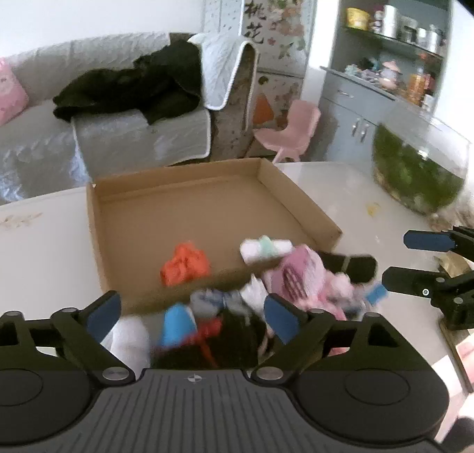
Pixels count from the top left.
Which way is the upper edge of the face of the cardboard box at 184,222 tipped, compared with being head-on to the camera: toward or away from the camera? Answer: away
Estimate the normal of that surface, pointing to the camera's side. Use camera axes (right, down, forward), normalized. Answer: [0.18, -0.74, -0.65]
